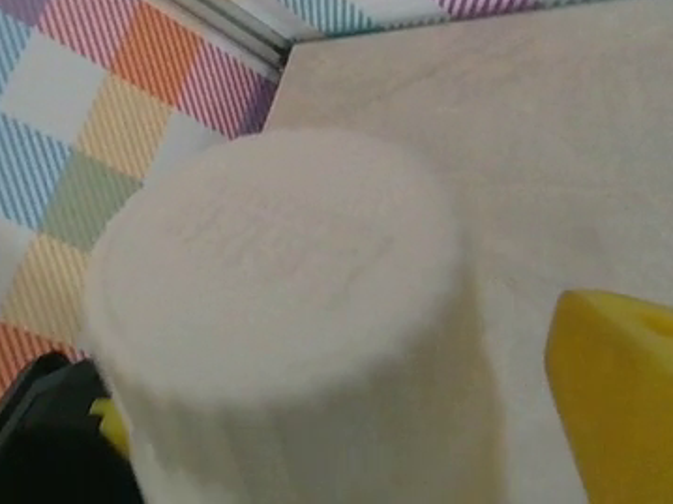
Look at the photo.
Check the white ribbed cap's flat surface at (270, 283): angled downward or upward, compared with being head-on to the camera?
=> up
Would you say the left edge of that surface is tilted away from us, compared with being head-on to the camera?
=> yes
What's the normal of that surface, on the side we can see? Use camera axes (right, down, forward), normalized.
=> [-0.13, -0.72, -0.69]
